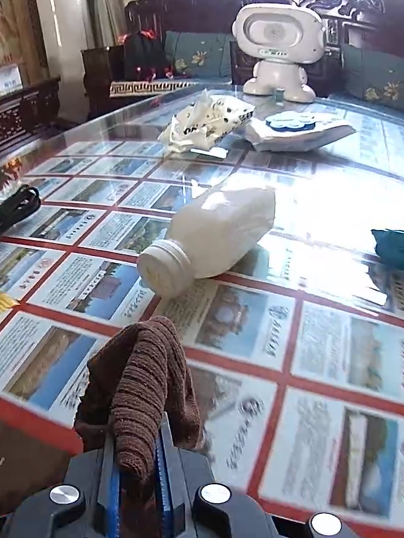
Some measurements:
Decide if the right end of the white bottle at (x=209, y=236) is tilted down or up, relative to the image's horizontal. Up.
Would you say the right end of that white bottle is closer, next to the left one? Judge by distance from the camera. No.
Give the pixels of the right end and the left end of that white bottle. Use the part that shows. (x=273, y=187) and (x=145, y=286)
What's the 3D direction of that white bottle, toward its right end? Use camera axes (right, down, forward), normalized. [0.68, -0.56, 0.48]
